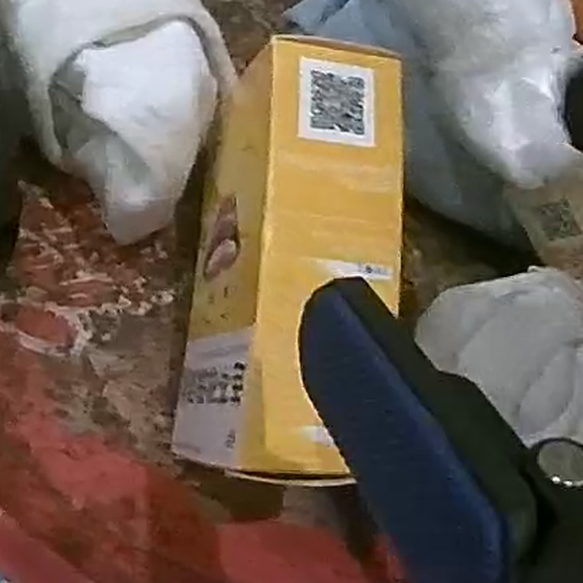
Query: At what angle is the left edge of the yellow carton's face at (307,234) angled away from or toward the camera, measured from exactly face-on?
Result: Toward by 22°.
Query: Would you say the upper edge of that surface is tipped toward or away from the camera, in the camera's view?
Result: Away.
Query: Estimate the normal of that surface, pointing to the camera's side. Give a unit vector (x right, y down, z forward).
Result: (0.36, -0.12, -0.93)
